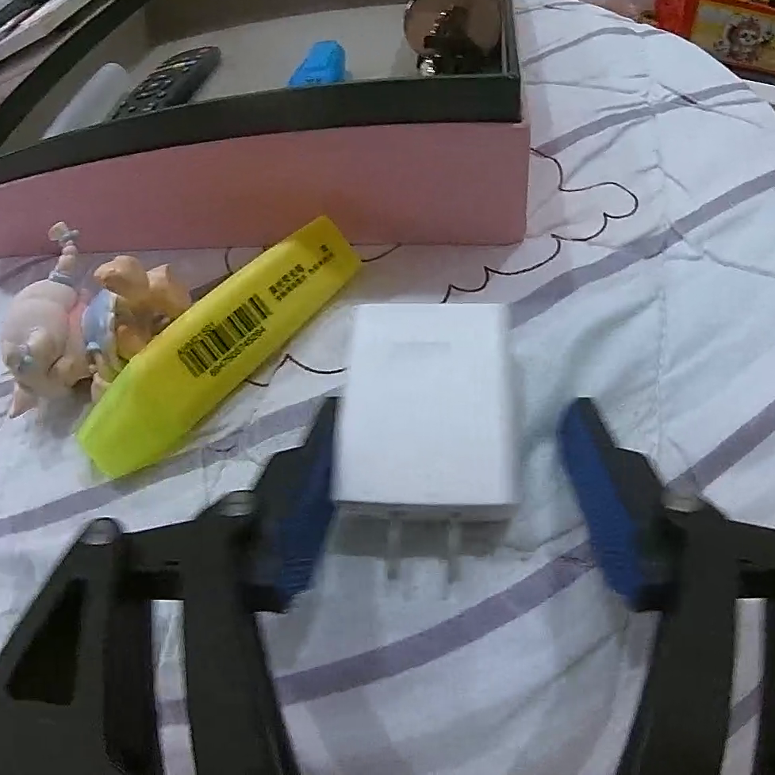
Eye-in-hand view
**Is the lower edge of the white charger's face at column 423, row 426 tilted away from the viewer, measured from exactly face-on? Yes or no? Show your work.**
Normal (right, down, forward): [-0.15, -0.40, -0.90]
Result: No.

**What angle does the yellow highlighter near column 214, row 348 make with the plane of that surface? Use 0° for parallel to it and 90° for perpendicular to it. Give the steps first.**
Ends: right column 344, row 237; left column 94, row 463
Axis, left to right (right, down, forward): [0.70, -0.69, 0.20]
Other normal: [-0.15, -0.40, -0.90]
Result: 1 deg.

